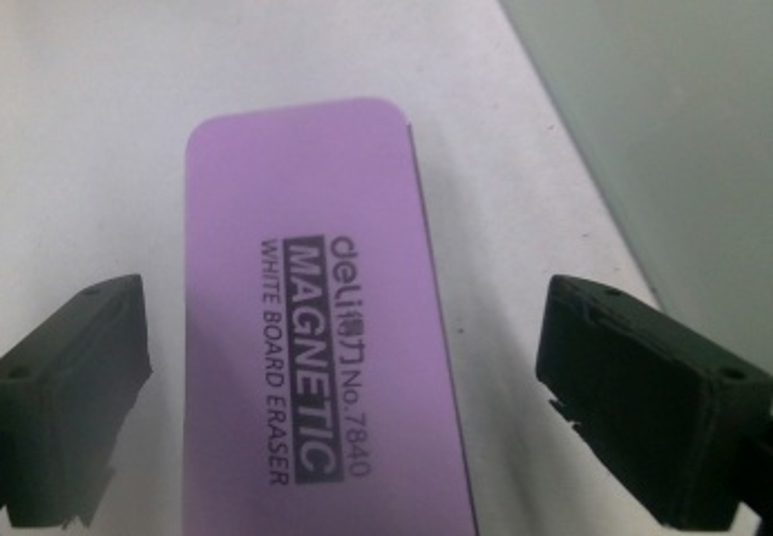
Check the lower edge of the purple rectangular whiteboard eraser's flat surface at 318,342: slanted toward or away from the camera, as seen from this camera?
toward

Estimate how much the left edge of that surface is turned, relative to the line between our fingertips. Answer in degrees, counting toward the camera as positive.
-7

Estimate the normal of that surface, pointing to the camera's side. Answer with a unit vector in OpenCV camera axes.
[0.06, -0.34, -0.94]

